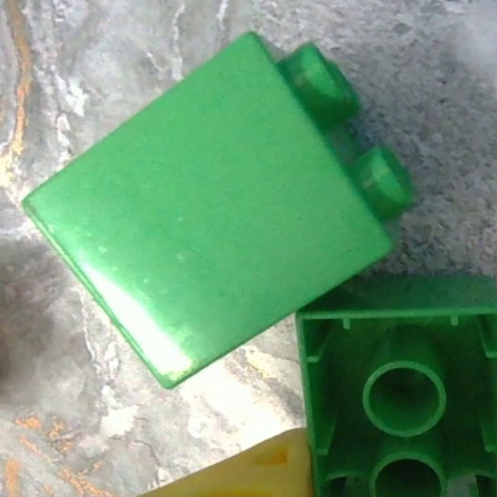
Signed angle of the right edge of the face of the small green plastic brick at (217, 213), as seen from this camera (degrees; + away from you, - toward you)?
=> -21
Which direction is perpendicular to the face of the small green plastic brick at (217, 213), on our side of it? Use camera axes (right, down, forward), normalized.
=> (-0.31, 0.19, -0.93)
